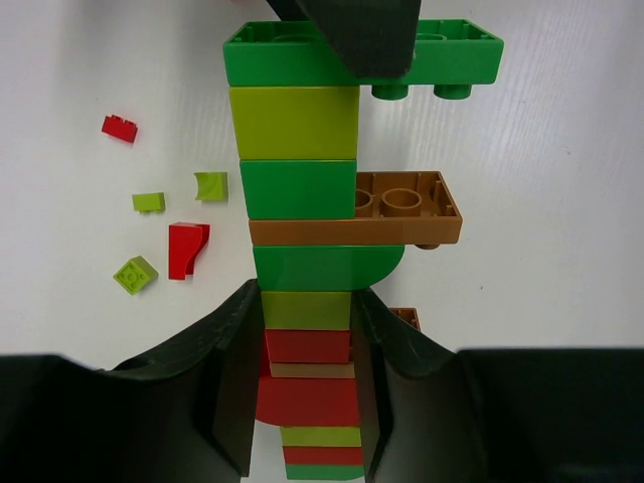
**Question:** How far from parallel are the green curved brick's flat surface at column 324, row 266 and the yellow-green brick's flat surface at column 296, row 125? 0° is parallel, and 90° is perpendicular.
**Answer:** 2°

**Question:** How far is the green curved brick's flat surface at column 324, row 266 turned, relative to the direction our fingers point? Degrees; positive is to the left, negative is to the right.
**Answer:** 3

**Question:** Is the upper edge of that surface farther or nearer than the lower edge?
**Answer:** nearer

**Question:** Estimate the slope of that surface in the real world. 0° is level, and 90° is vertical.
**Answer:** 26°

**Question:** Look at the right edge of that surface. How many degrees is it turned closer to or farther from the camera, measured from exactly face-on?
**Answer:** 4° closer

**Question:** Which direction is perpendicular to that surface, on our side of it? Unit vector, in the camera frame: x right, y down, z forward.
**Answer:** x=-0.05, y=0.57, z=-0.82

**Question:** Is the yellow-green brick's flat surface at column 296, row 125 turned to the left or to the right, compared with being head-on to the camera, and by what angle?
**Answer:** 6° left

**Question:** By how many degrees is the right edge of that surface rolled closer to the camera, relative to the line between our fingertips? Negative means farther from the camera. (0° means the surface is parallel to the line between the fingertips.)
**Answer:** 2

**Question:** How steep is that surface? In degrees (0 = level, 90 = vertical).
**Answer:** 28°

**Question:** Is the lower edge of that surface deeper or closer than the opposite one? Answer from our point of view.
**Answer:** deeper

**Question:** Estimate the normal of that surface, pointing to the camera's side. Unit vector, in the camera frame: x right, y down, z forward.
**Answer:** x=-0.04, y=0.59, z=-0.80

